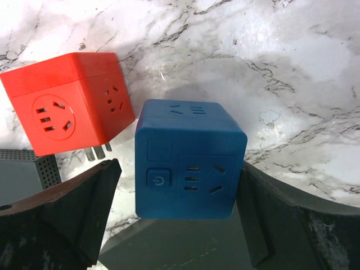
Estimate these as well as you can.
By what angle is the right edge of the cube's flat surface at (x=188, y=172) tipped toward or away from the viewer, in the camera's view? 7 degrees away
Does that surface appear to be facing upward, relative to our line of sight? no
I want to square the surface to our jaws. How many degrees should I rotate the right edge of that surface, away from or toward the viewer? turn it 5 degrees toward the viewer
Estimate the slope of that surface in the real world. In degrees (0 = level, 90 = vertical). 14 degrees
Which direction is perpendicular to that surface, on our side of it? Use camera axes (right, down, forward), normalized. [0.07, 0.32, -0.95]
